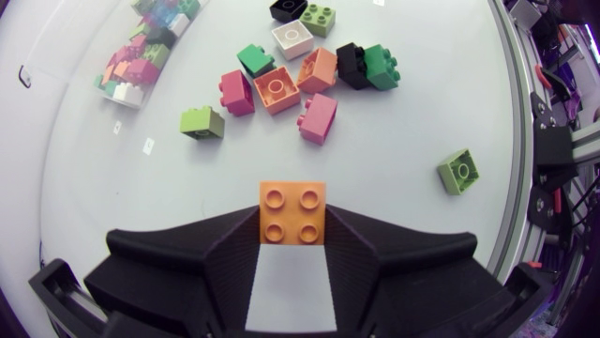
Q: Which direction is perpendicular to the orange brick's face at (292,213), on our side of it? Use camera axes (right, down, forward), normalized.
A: [0.00, -0.29, -0.96]
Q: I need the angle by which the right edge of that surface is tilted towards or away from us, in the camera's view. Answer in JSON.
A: {"direction": "towards", "degrees": 2}
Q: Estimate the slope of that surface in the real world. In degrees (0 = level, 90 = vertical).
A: 11 deg
